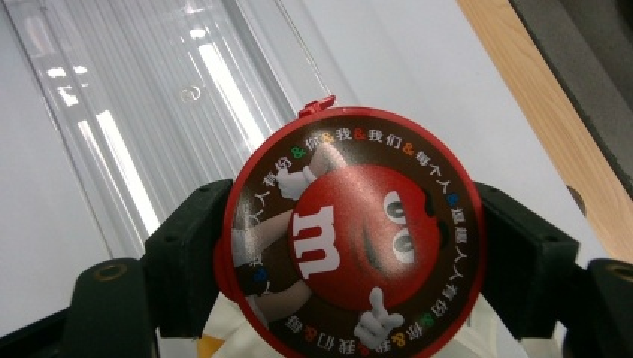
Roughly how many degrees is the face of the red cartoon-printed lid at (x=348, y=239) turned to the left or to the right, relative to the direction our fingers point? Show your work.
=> Normal (right, down, forward): x=0.03, y=-0.07, z=-1.00
Fingers: x=-0.01, y=-0.31, z=0.95
Result: right by 2°
